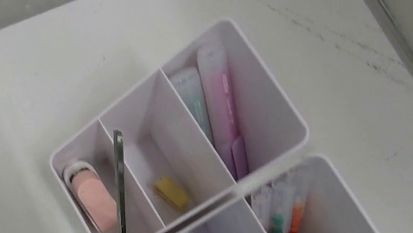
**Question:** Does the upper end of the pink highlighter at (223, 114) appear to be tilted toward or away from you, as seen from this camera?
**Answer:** toward

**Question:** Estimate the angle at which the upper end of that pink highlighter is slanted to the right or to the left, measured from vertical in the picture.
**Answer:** left by 13°

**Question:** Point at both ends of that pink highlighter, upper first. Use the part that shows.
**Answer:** (206, 44) and (238, 178)

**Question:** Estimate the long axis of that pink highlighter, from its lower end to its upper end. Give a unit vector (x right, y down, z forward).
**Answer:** x=-0.26, y=-0.86, z=-0.43

